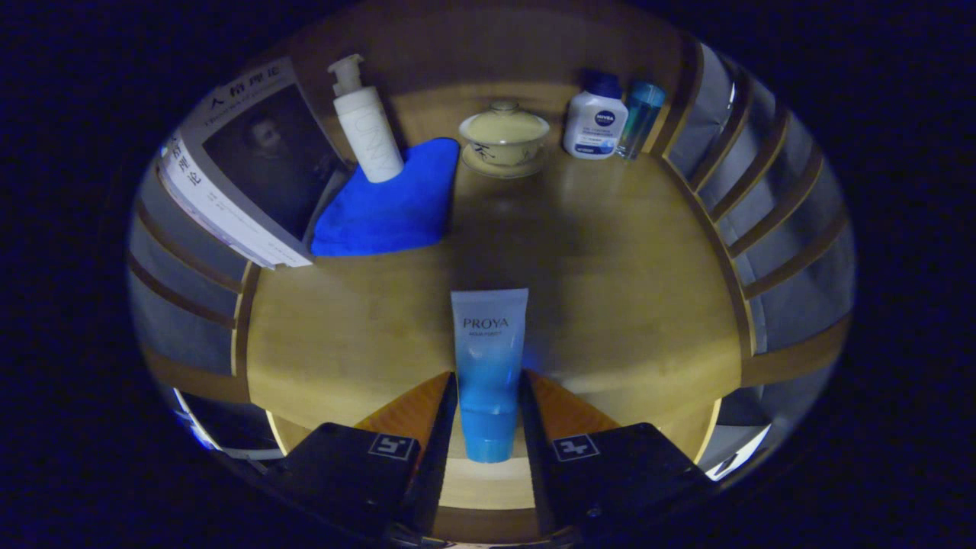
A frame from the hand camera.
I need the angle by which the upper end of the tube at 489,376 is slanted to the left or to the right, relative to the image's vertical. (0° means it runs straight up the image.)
0°
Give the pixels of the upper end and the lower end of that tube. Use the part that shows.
489,287 and 490,462
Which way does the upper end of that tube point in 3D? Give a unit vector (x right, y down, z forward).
(0.00, -0.99, 0.11)
